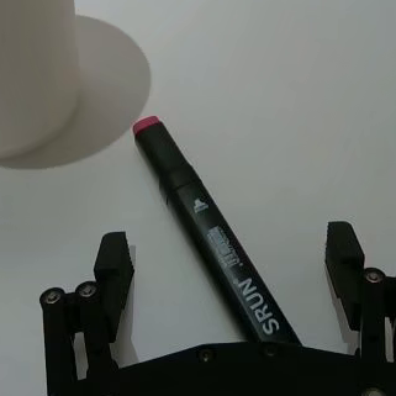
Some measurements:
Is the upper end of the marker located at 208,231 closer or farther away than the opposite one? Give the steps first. Ends: upper 142,118; lower 281,355
Axis, lower to upper (right, down, forward): (-0.47, -0.78, 0.40)
Result: farther away
